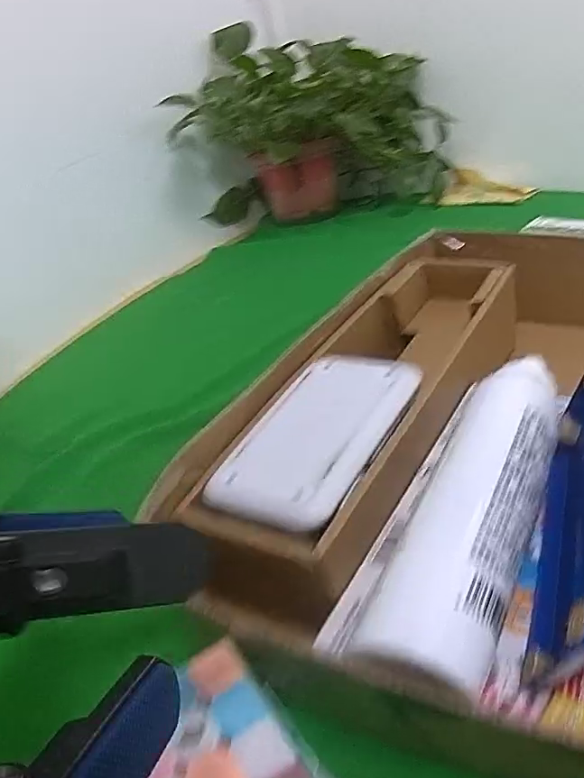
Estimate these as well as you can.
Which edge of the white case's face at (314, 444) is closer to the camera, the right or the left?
Right

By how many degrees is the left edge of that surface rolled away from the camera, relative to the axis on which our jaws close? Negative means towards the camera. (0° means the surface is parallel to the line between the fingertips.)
8

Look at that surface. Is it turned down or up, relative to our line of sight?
Up

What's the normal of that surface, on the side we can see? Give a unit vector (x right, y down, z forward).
(-0.26, -0.83, -0.50)

